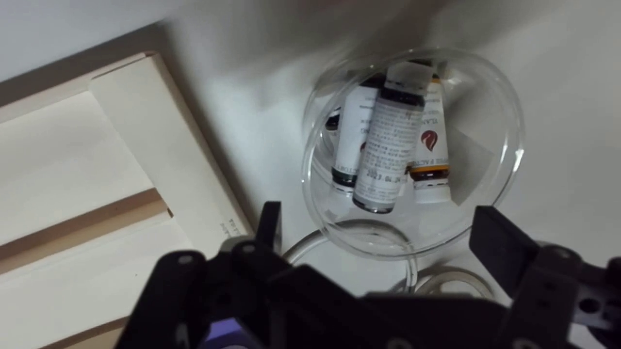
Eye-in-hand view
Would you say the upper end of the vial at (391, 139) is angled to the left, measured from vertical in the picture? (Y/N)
N
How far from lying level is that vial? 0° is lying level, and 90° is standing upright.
9°.
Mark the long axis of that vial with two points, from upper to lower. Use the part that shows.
(412, 61) and (372, 212)
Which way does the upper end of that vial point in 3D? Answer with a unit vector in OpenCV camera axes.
[0.20, -0.95, -0.25]
